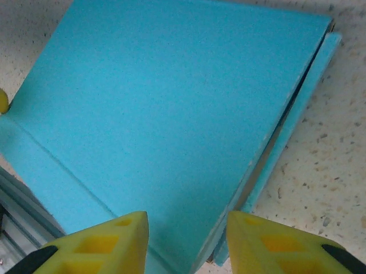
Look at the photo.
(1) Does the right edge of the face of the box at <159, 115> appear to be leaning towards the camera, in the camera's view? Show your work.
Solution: Normal (right, down, forward): (-0.40, -0.25, -0.88)
Result: Yes.
